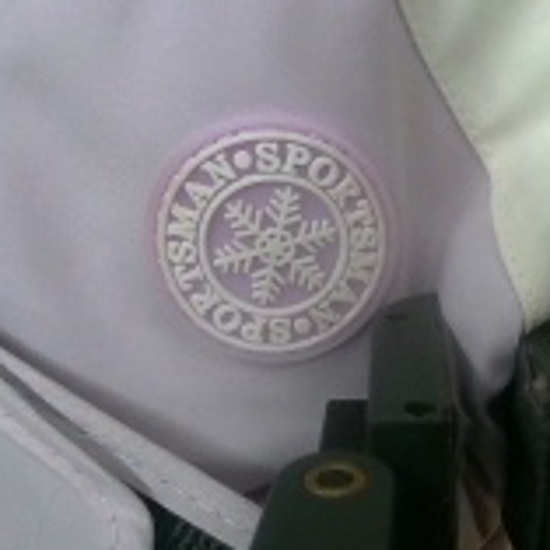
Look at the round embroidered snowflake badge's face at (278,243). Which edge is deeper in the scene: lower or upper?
Lower
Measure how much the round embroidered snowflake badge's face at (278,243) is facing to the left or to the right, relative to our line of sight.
Left by 3 degrees
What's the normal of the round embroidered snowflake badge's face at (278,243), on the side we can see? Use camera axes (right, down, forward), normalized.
x=-0.05, y=0.29, z=-0.96
